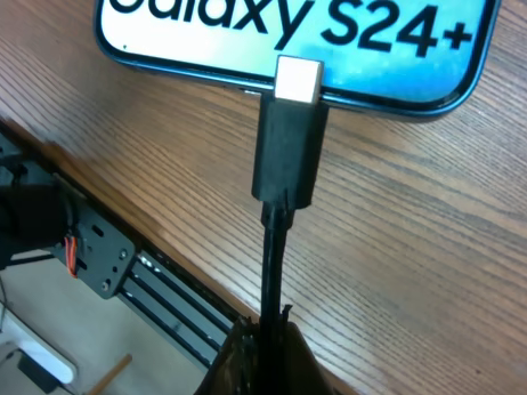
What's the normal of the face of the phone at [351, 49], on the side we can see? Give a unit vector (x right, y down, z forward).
(-0.26, 0.03, -0.97)
